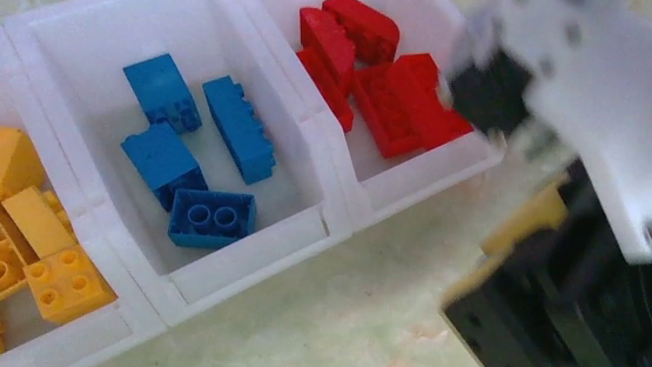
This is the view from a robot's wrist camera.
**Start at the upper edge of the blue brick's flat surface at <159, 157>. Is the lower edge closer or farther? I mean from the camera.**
closer

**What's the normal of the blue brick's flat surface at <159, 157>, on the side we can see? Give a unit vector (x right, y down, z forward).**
x=0.03, y=-0.48, z=-0.88

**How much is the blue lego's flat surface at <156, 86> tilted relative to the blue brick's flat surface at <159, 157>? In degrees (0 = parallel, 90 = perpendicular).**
1°

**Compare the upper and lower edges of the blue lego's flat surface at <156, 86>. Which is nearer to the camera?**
the lower edge

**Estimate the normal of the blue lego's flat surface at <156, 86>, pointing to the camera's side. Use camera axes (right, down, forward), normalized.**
x=0.04, y=-0.49, z=-0.87

